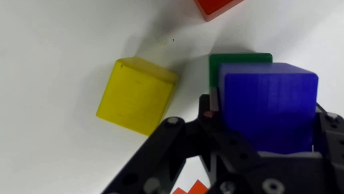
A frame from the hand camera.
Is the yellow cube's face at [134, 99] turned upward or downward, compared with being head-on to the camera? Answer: down
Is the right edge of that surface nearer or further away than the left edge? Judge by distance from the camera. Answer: nearer
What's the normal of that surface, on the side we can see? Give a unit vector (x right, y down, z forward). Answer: [-0.13, 0.22, -0.97]
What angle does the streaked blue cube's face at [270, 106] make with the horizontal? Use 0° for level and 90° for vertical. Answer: 3 degrees
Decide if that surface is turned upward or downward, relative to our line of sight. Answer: down
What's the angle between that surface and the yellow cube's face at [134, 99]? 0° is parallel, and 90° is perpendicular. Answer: 2 degrees
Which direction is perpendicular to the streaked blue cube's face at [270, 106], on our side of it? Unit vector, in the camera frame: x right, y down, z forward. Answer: [-0.10, 0.26, -0.96]
